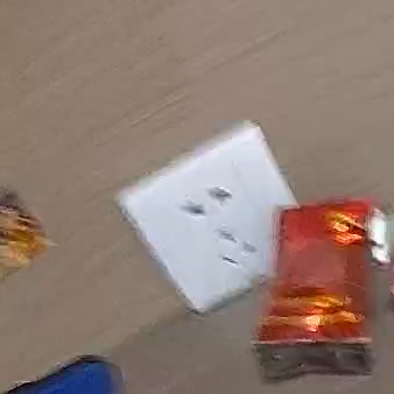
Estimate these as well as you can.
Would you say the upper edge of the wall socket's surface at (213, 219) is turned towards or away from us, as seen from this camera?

towards

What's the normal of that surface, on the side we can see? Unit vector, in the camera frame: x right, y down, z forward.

(0.01, 0.45, -0.89)

